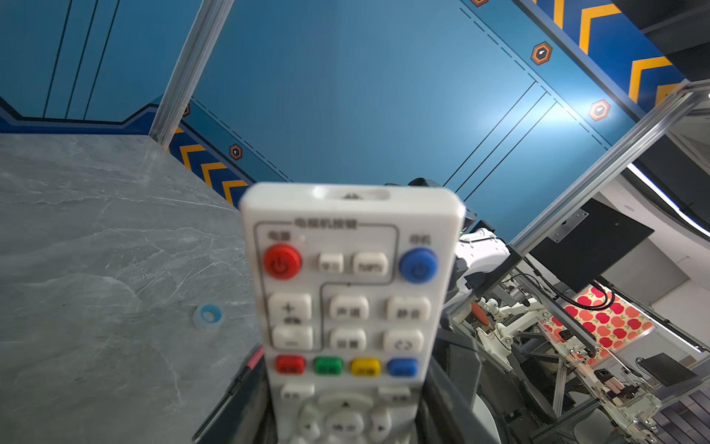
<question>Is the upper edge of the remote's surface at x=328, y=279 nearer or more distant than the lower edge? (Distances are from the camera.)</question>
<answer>Nearer.</answer>
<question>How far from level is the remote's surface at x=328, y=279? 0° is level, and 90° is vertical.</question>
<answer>90 deg.</answer>
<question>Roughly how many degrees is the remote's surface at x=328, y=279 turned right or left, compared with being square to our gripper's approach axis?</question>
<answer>Left by 1 deg.</answer>
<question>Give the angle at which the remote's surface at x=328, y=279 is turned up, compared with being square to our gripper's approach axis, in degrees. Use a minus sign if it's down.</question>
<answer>3</answer>
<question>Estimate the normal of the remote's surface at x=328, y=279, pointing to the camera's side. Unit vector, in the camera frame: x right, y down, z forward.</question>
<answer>[0.04, 0.41, -0.91]</answer>
